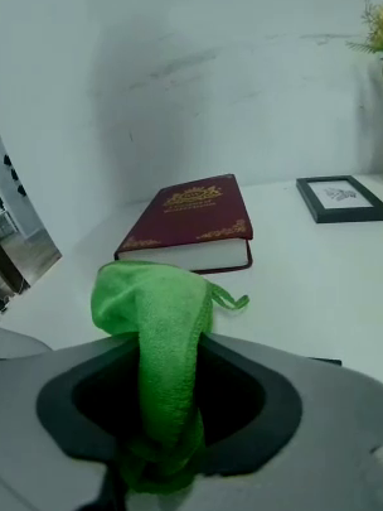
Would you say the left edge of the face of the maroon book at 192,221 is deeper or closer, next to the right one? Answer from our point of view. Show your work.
Normal (right, down, forward): x=-0.24, y=-0.77, z=-0.59
Result: deeper
